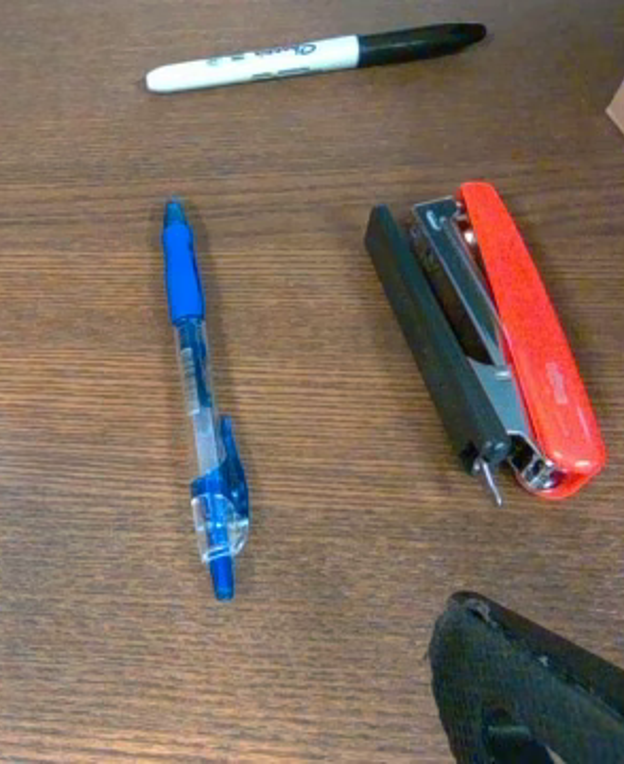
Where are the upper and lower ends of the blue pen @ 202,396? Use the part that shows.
168,199 and 236,598
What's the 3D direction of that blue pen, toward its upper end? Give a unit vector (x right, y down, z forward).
[-0.22, -0.87, 0.44]
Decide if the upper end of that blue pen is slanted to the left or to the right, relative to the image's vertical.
To the left.
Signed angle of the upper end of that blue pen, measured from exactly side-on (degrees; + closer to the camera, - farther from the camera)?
-29
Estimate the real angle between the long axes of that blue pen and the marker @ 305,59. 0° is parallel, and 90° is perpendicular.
86°.
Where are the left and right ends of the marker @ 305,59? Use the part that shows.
146,82 and 485,33
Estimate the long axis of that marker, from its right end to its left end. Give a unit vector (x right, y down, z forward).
[-0.98, 0.09, -0.15]
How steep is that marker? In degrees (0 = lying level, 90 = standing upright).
1°.
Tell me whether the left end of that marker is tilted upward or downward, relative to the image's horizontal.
Downward.
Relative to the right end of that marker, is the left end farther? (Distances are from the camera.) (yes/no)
No.
